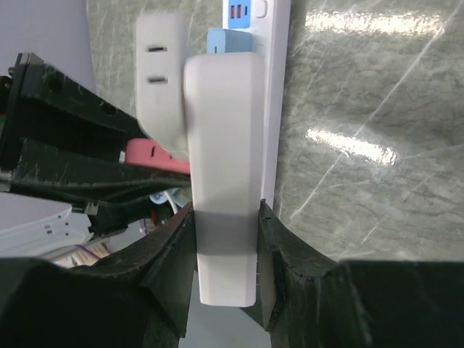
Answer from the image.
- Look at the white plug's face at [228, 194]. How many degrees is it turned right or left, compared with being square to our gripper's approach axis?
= Right by 5 degrees
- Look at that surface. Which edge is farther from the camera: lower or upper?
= Lower
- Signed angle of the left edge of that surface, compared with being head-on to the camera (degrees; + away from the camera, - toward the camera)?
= -3
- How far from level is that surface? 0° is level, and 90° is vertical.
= 48 degrees
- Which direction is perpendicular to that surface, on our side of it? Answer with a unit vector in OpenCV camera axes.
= (0.06, 0.45, -0.89)
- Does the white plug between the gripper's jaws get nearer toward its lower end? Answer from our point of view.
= Nope
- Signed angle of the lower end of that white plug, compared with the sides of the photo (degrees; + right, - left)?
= 1
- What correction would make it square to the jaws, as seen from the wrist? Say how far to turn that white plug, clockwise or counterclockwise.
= 0 degrees
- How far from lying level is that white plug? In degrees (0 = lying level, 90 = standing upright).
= 5 degrees
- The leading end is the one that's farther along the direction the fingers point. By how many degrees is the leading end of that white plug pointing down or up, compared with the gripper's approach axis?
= Up by 66 degrees
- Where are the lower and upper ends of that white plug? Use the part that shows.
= [228, 306] and [223, 52]
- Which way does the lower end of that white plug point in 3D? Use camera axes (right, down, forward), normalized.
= (0.01, 0.89, 0.45)
